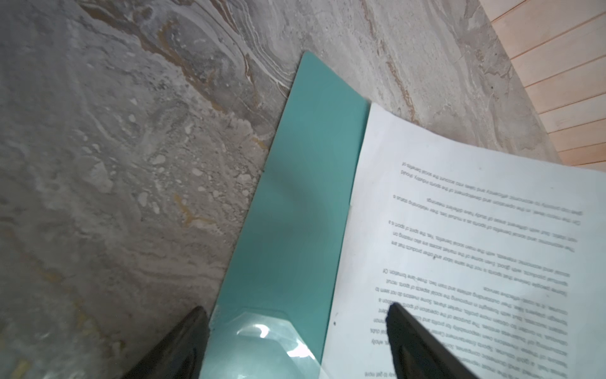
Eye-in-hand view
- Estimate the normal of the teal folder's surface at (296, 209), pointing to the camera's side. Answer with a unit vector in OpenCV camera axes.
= (0.51, -0.09, -0.85)
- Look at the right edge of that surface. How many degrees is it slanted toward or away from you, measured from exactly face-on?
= 29 degrees away.
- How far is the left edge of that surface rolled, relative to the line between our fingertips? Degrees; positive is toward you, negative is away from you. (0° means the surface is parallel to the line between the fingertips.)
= 28
